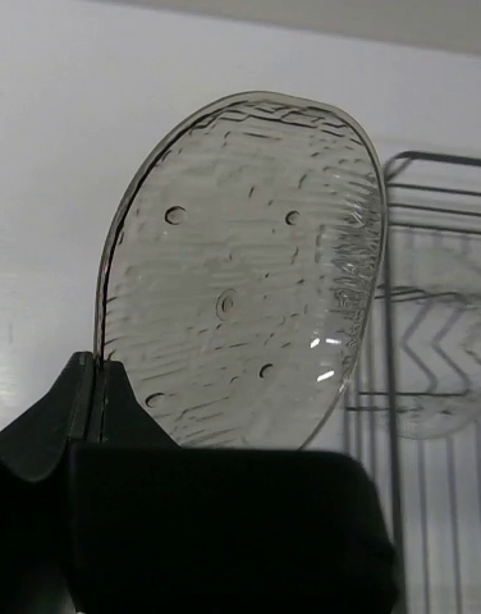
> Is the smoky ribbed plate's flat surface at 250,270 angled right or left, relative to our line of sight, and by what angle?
Right by 41 deg
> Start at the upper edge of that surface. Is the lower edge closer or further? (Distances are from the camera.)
Further
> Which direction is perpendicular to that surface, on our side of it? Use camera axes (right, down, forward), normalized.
(0.63, 0.24, -0.74)
